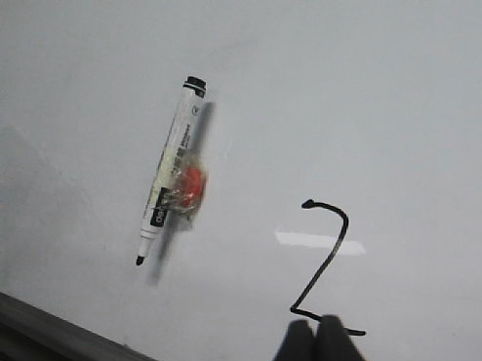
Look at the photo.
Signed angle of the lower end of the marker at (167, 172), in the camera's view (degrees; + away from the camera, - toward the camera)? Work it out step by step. Ends: lower (137, 265); upper (197, 78)
Axis, upper to lower (right, down, forward): [-0.32, 0.94, 0.09]
Result: 7
